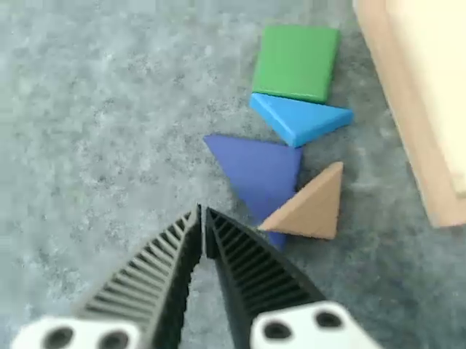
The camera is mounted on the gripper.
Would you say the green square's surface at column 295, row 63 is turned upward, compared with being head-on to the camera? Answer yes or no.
yes
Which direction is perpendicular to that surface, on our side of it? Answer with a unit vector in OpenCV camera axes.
x=-0.11, y=-0.15, z=-0.98
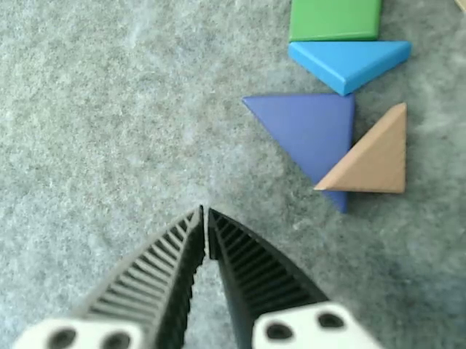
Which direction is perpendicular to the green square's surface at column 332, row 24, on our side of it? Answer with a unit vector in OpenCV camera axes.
x=-0.27, y=-0.02, z=-0.96
